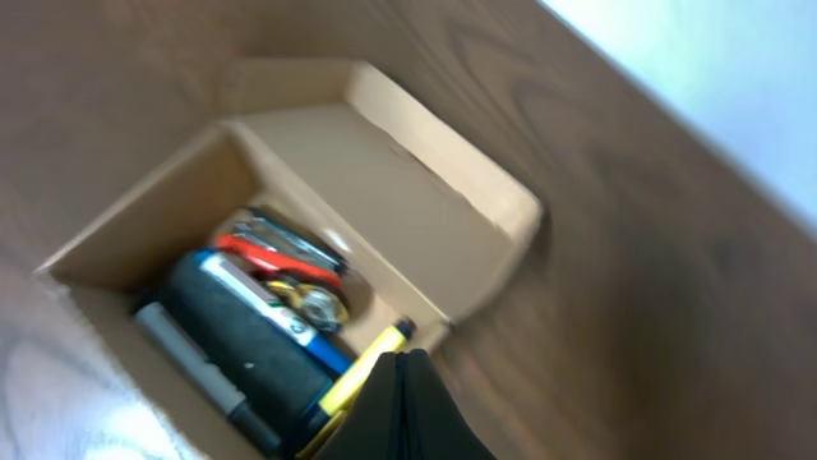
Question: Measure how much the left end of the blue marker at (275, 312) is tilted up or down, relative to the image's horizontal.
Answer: up by 39 deg

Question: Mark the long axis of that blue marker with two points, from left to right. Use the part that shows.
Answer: (200, 251) and (347, 369)

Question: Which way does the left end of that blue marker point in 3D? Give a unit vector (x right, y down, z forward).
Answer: [-0.77, -0.64, -0.06]

